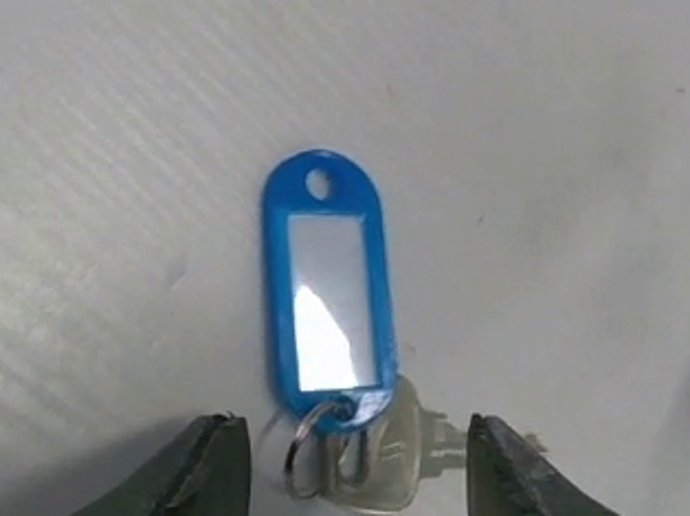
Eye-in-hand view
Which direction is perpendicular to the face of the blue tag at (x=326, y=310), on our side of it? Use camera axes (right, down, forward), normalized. [0.52, -0.24, -0.82]
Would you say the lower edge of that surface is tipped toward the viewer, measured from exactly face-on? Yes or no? yes
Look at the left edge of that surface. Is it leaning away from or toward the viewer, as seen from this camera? toward
